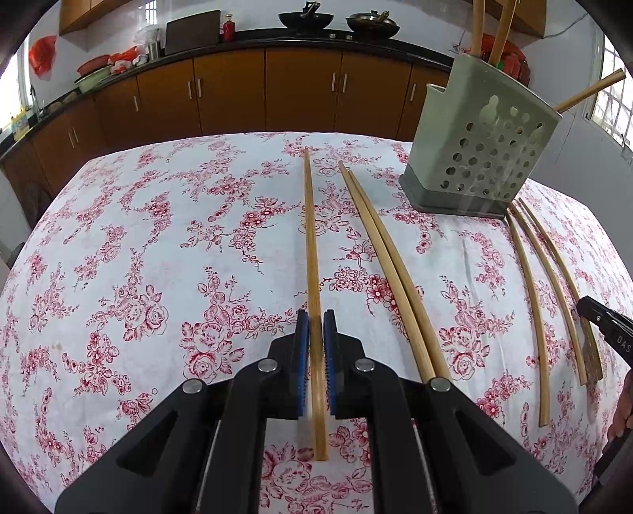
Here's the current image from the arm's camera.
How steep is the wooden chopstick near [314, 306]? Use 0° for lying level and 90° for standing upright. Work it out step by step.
Ends: upper [307, 149]; lower [322, 460]
Axis, lower to upper (right, down, forward): [-0.05, -0.78, 0.62]
Up: [0.08, -0.62, -0.78]
Result: 0°

